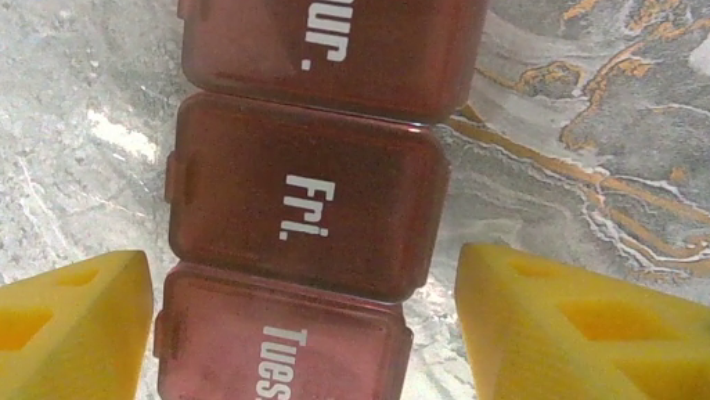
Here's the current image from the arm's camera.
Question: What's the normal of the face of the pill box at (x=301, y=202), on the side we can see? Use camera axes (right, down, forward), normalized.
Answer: x=-0.06, y=0.44, z=-0.89

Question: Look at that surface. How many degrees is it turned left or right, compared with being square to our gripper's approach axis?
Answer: 9 deg left

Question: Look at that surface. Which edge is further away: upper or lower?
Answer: the lower edge

